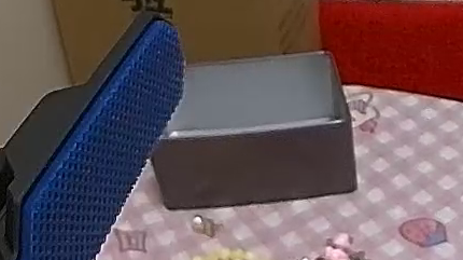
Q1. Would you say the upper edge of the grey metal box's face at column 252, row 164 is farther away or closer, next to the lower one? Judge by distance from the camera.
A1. closer

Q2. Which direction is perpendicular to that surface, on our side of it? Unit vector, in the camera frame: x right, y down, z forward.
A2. (0.02, 0.60, -0.80)

